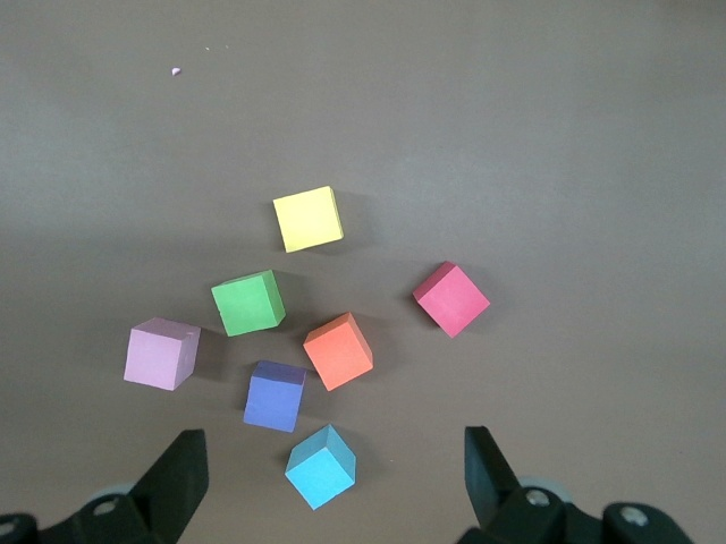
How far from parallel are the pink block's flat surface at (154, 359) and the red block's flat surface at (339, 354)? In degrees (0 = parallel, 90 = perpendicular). 3 deg
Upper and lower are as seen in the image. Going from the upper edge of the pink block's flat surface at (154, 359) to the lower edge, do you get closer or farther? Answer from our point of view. farther
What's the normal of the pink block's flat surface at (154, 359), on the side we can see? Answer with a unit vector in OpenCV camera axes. (0.01, 0.10, -1.00)
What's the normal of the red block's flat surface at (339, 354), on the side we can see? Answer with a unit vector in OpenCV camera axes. (-0.04, 0.08, -1.00)
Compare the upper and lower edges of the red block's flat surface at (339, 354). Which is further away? lower
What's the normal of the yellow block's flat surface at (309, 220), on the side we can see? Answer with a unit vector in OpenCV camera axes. (-0.03, 0.10, -0.99)
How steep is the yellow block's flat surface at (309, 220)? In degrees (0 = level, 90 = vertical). 2 deg
